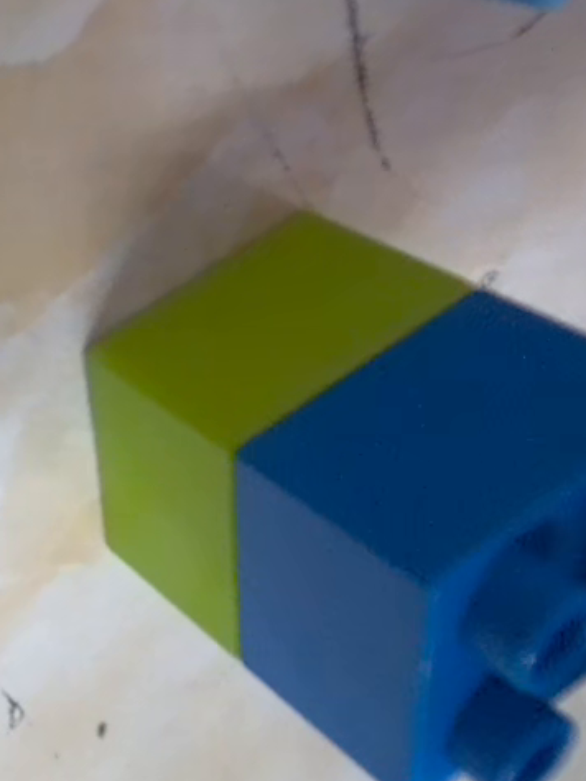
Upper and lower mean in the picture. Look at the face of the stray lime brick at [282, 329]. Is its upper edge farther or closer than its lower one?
Farther
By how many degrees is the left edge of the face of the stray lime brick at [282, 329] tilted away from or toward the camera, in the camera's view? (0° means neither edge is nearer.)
1 degree toward
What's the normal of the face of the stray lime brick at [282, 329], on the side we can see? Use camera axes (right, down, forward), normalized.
x=0.03, y=-0.70, z=-0.71
